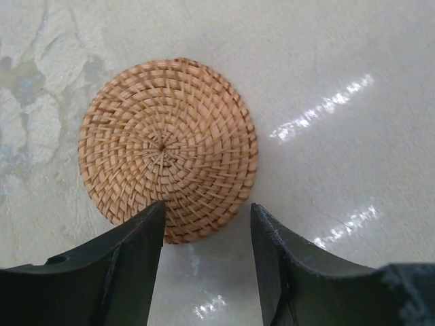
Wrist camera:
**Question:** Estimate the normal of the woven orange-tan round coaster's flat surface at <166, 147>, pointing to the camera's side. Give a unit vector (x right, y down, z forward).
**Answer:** x=-0.14, y=0.07, z=-0.99

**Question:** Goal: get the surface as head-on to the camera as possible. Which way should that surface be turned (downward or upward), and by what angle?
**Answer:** turn it upward by 1 degree

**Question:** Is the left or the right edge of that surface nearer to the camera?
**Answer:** the right edge

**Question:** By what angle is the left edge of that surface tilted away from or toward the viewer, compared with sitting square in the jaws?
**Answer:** away from the viewer by 8 degrees

